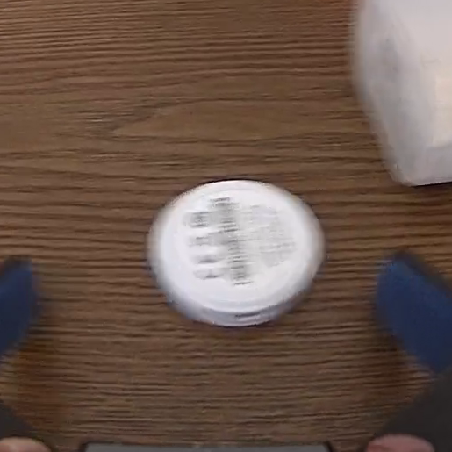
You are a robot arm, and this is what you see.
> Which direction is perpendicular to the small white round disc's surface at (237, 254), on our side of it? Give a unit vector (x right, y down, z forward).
[0.00, -0.55, -0.84]
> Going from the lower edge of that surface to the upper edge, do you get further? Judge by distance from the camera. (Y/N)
Y
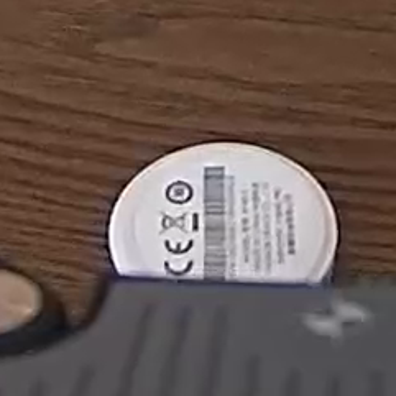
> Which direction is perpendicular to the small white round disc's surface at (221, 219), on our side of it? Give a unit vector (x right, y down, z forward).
[-0.07, -0.54, -0.84]
